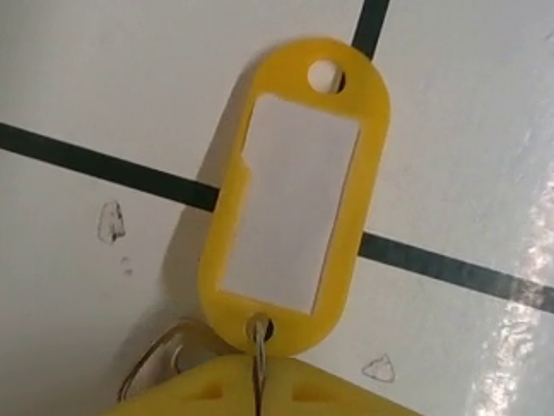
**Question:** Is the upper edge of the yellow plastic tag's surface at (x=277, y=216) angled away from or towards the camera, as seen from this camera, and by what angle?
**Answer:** away by 1°

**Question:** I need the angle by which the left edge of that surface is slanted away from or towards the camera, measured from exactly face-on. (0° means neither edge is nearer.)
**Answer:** towards by 6°

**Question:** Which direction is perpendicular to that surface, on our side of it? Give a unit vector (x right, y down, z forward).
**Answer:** (0.11, -0.03, -0.99)

